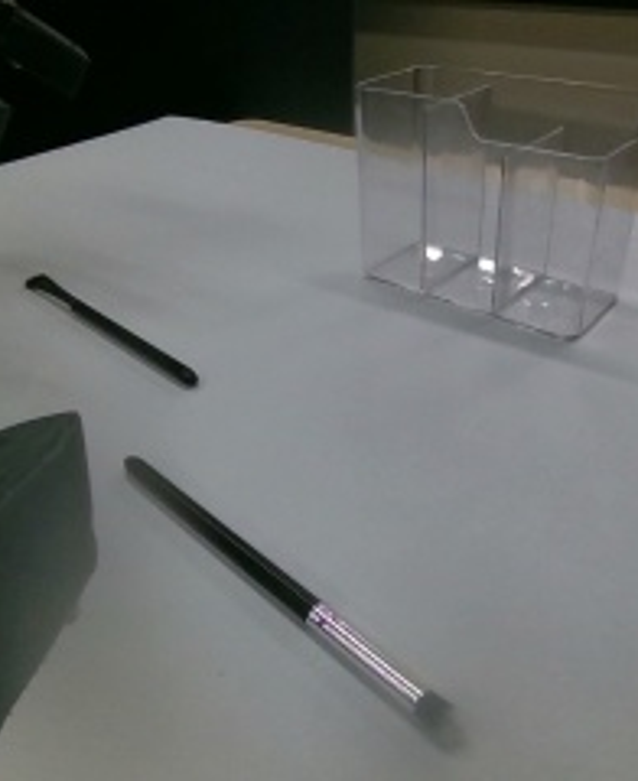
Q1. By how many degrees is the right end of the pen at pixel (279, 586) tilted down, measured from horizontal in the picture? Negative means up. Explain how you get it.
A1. Ends: right (438, 719); left (127, 458)
Result: 40

